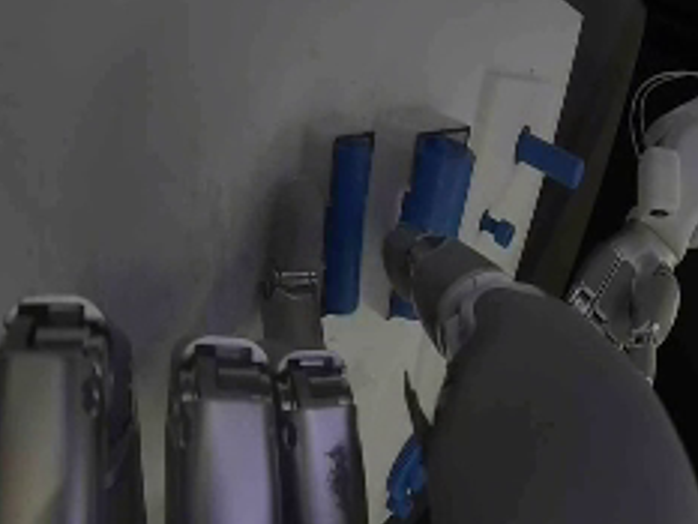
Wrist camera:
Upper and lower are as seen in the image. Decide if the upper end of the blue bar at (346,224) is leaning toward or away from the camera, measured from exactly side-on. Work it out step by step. Ends: upper (354,133); lower (338,314)
Axis, lower to upper (right, down, forward): [0.10, -0.89, -0.44]
Result: Toward the camera
